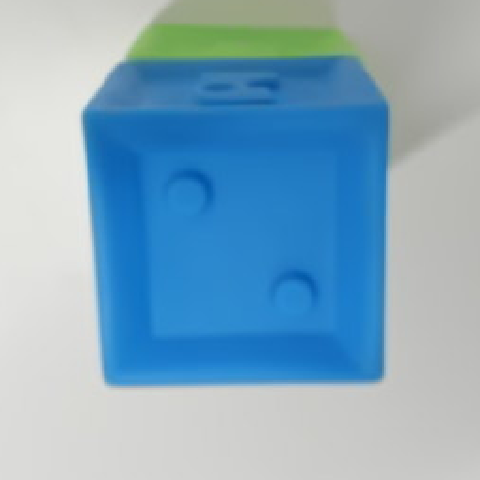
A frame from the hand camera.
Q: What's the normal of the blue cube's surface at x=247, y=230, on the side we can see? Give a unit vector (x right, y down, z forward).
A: [0.01, 0.34, -0.94]
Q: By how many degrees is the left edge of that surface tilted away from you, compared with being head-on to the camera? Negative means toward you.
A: -1
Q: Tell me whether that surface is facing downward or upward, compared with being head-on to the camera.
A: Down
